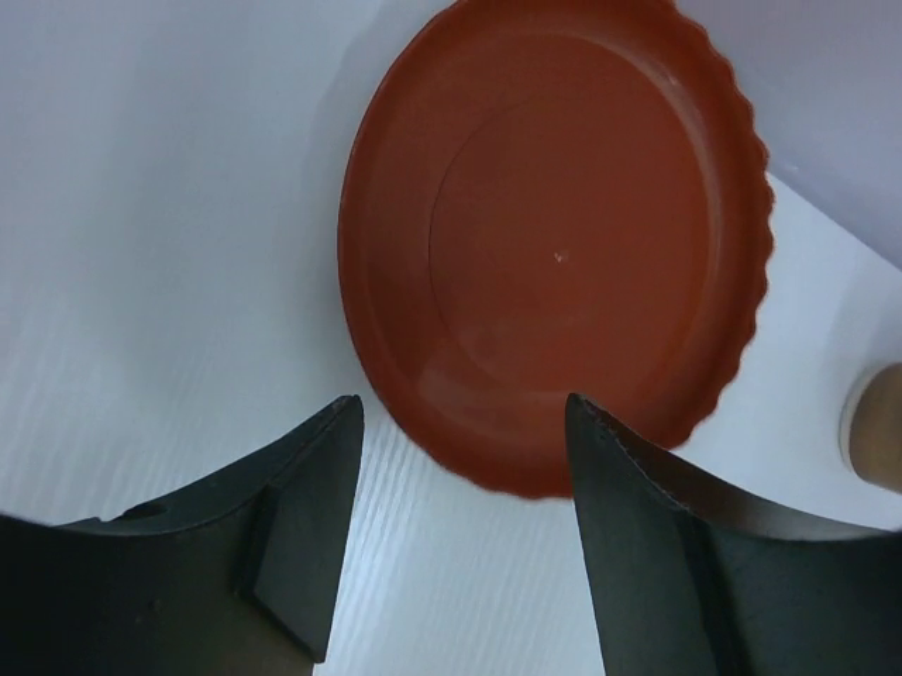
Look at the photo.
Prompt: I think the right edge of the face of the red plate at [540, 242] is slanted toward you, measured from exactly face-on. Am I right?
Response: nope

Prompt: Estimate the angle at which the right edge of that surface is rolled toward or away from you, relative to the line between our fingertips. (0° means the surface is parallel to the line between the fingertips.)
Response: away by 27°

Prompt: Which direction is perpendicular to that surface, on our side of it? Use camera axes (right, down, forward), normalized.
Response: [0.42, 0.15, -0.89]

